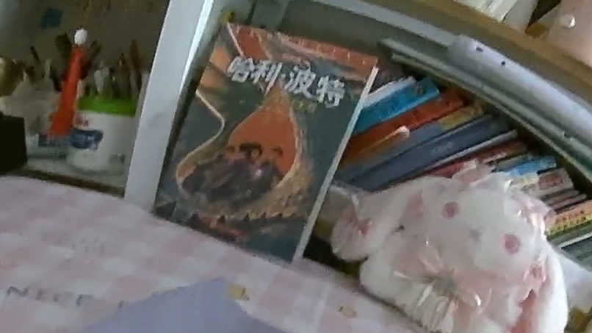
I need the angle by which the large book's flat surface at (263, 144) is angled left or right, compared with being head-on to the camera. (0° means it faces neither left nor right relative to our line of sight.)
left by 21 deg
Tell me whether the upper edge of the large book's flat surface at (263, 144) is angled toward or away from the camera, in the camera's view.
away
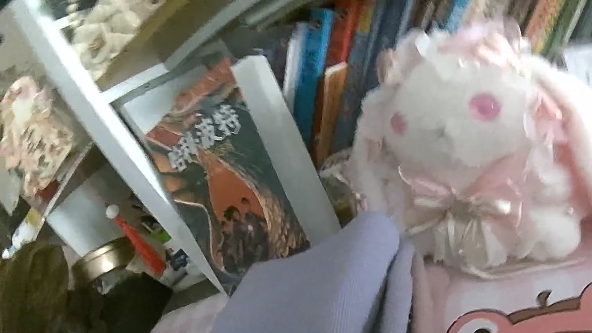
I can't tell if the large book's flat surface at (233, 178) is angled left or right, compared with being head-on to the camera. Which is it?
left
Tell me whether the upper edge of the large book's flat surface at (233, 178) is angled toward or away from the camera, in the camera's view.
toward
